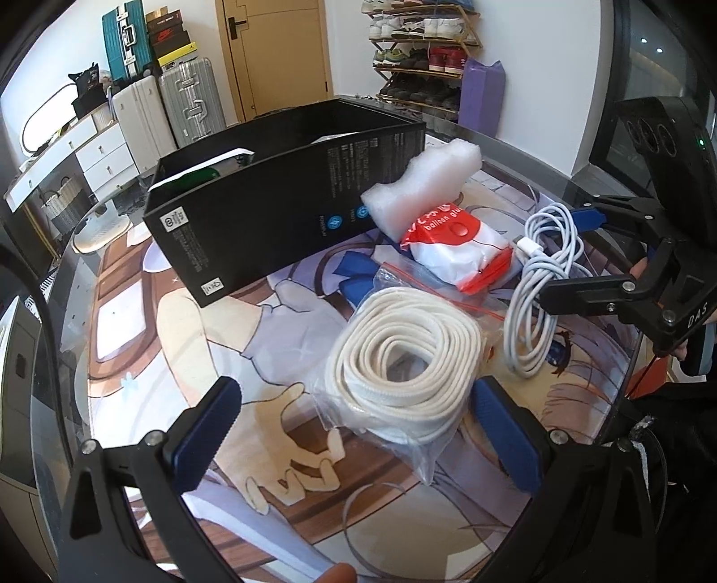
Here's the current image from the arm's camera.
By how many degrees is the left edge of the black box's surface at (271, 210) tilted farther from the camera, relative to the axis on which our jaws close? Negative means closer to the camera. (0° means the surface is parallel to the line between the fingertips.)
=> -31
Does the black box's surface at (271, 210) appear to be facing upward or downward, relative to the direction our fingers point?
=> downward
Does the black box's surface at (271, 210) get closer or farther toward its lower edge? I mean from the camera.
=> farther
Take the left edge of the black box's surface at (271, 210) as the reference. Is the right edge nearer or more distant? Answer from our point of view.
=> more distant
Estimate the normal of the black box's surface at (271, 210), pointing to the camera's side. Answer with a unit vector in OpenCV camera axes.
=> x=0.53, y=0.65, z=-0.55
